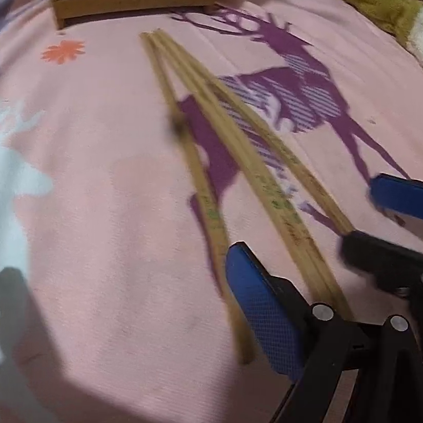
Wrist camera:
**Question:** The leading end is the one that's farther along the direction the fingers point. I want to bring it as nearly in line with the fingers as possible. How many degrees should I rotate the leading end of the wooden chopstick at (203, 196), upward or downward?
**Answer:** turn it down by 38°

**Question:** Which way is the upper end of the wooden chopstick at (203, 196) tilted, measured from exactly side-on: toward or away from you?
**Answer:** away

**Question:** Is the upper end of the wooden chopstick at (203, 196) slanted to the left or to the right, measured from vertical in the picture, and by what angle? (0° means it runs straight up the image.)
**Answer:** left by 17°

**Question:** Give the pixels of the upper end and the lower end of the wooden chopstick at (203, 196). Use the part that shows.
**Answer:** (144, 32) and (244, 364)

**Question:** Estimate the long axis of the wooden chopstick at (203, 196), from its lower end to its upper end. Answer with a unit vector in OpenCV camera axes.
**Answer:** [-0.28, -0.88, 0.38]

